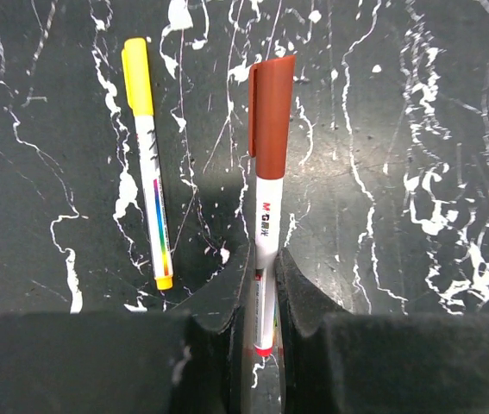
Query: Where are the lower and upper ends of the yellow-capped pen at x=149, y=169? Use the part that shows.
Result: x=165, y=289 and x=133, y=38
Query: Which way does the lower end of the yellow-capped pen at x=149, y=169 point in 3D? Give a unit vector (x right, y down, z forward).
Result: x=0.11, y=0.99, z=0.05
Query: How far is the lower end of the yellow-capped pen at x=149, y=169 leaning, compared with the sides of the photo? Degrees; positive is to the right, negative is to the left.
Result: 7
